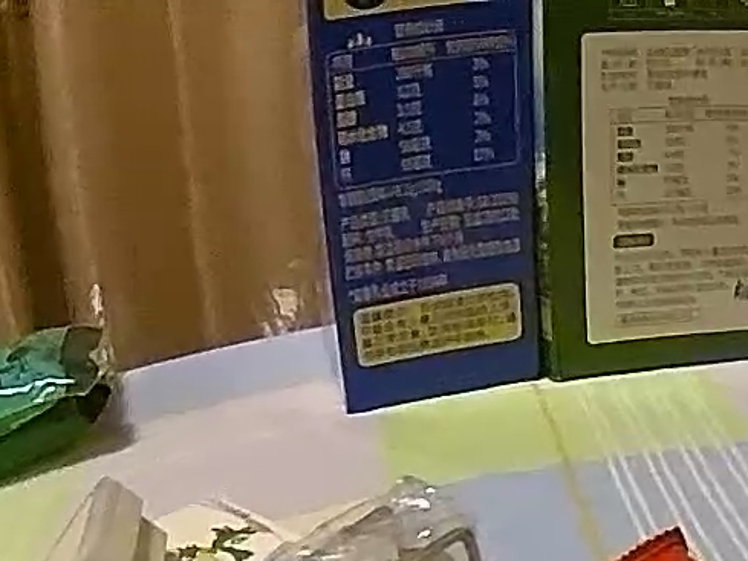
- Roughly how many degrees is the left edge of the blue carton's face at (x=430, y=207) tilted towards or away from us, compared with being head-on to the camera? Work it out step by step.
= Normal (right, down, forward): x=0.10, y=0.19, z=-0.98
Result: 8° towards
